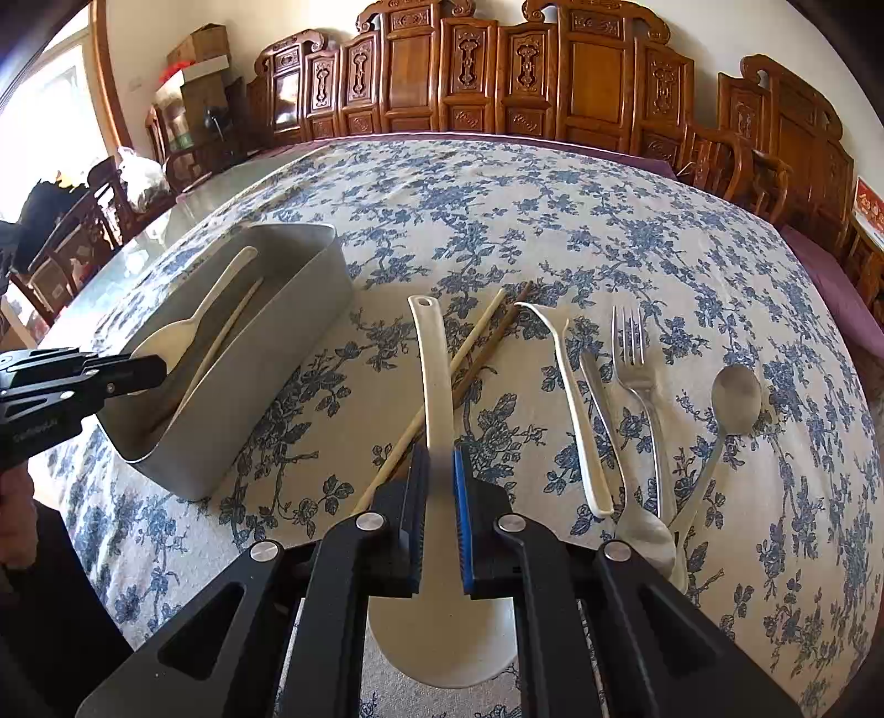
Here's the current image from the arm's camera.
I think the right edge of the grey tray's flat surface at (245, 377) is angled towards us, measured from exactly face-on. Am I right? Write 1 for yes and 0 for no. 0
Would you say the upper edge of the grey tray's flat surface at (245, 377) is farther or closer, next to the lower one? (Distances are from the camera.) Closer
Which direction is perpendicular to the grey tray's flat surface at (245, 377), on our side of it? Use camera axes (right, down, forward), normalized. (0.92, 0.26, -0.28)
